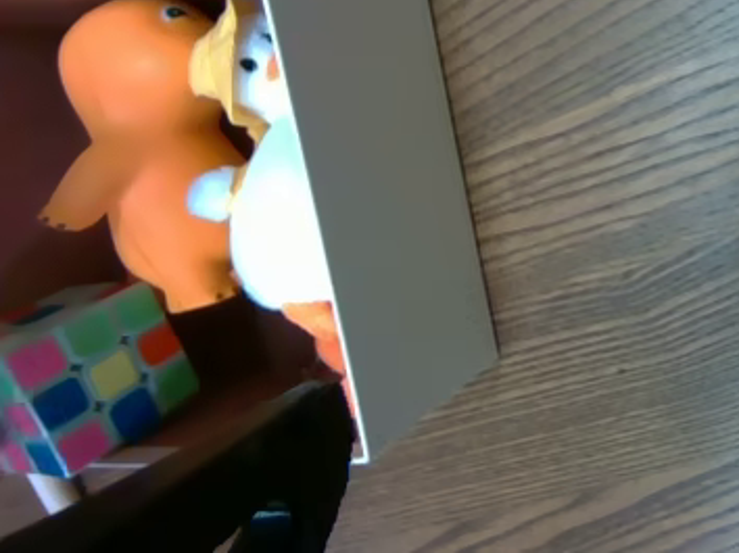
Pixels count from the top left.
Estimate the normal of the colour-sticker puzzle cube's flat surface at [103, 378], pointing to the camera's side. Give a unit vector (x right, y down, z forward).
x=0.75, y=-0.11, z=-0.66

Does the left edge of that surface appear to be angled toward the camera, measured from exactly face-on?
yes

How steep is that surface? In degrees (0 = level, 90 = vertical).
90 degrees

